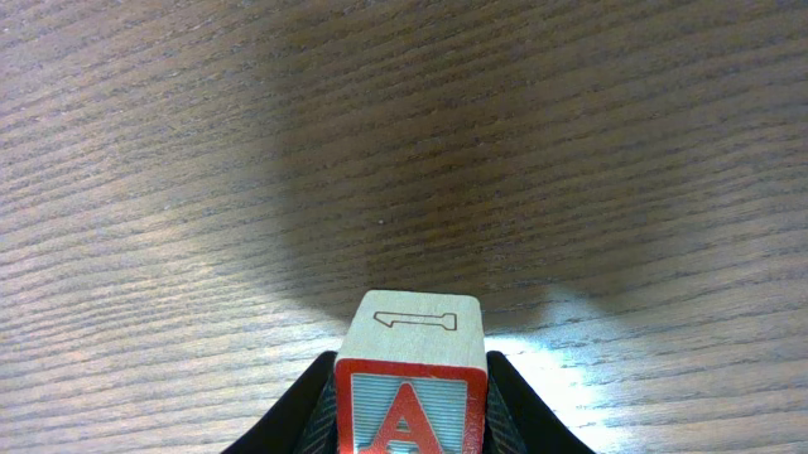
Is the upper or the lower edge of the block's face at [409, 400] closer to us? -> the upper edge
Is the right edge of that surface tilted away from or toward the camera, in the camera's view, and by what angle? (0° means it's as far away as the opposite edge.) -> toward the camera by 6 degrees
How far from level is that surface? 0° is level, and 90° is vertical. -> 2 degrees
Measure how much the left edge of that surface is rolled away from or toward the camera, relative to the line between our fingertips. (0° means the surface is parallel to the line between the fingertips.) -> away from the camera by 5 degrees
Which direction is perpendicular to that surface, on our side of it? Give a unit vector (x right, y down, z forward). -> x=-0.10, y=0.28, z=-0.95
